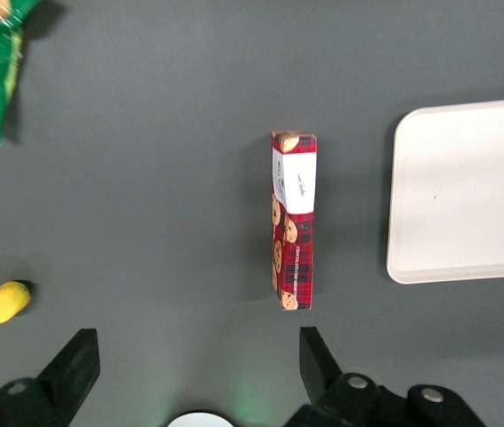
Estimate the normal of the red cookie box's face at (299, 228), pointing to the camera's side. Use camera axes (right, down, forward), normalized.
x=0.02, y=0.32, z=-0.95
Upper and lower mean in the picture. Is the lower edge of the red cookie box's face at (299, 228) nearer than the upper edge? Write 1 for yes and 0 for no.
0
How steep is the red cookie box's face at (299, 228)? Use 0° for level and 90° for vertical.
4°
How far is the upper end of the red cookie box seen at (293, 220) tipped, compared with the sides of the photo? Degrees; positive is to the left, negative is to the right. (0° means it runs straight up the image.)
-1
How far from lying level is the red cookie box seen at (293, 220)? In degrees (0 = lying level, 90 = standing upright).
2°
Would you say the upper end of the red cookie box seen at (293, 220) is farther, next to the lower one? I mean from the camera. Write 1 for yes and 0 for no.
0
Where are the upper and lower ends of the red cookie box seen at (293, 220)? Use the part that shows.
(295, 130) and (291, 310)
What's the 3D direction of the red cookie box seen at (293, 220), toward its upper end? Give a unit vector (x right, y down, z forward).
x=-0.02, y=-0.94, z=-0.33
